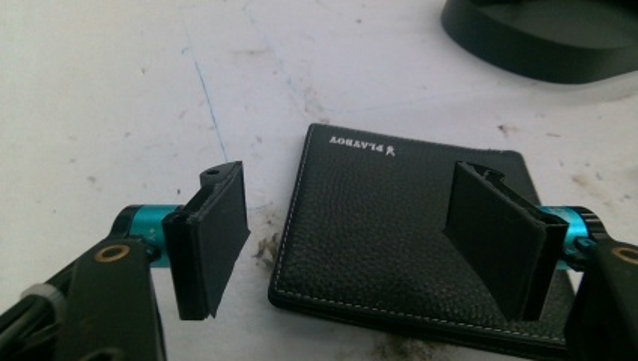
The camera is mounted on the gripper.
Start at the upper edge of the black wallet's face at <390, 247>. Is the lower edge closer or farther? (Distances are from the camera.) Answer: Closer
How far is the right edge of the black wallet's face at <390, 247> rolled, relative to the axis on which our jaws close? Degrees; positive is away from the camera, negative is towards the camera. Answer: 5
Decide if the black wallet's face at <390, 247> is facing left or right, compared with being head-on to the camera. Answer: Right
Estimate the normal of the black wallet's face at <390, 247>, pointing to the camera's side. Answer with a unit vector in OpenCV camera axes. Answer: [0.09, -0.64, -0.77]
